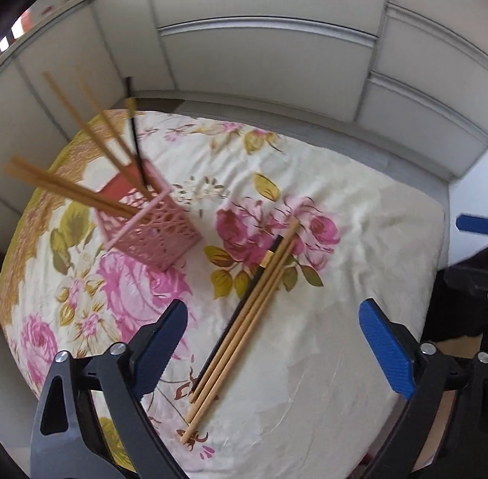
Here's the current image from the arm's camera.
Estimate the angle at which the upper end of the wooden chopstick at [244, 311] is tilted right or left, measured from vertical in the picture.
31 degrees right
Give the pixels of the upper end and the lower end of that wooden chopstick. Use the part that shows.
[298, 219] and [190, 401]
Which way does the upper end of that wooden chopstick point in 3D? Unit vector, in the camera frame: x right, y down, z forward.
(0.53, -0.81, 0.24)
